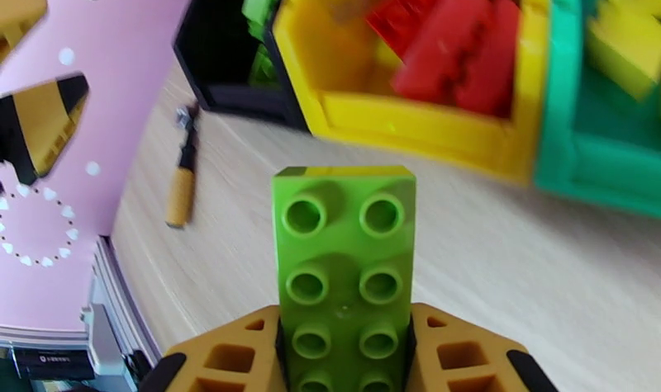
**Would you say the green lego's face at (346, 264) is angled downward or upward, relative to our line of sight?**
Down.

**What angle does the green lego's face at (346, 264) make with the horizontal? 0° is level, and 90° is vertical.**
36°.

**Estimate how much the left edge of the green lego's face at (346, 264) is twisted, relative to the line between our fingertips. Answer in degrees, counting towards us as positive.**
0

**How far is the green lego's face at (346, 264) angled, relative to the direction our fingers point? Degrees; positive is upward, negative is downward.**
24

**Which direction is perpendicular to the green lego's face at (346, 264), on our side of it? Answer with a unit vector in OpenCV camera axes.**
[-0.03, 0.19, -0.98]

